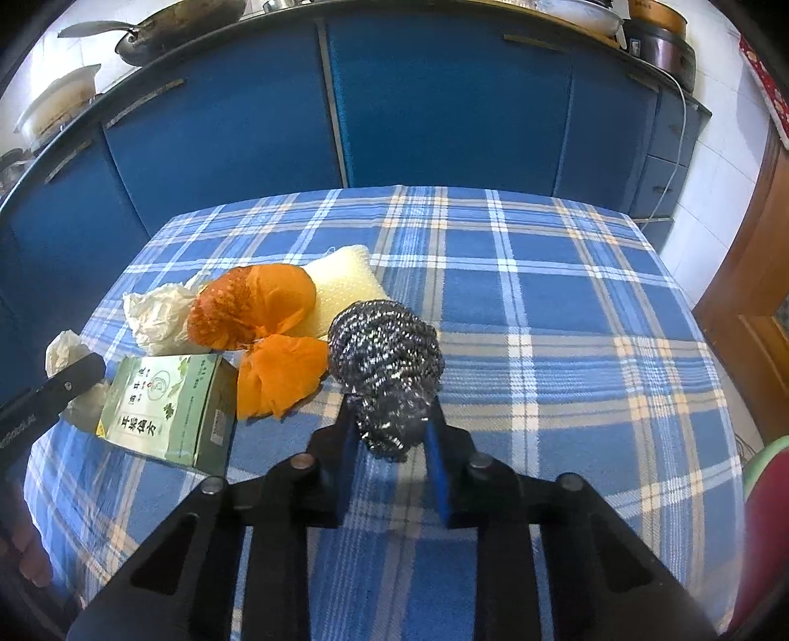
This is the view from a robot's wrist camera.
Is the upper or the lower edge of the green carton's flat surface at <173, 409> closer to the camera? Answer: lower
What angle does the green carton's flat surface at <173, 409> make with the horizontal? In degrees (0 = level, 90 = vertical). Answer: 3°
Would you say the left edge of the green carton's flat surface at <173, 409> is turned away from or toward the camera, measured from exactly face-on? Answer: away
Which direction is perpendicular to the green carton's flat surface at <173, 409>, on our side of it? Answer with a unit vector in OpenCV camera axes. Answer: [-0.11, -0.61, -0.79]
